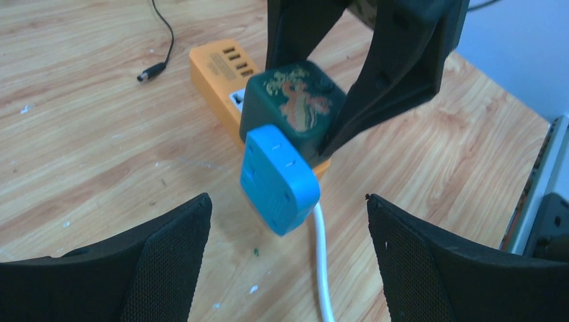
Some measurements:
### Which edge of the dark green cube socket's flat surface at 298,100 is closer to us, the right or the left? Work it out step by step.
Normal (right, down, forward): x=0.20, y=-0.51, z=-0.84
Result: left

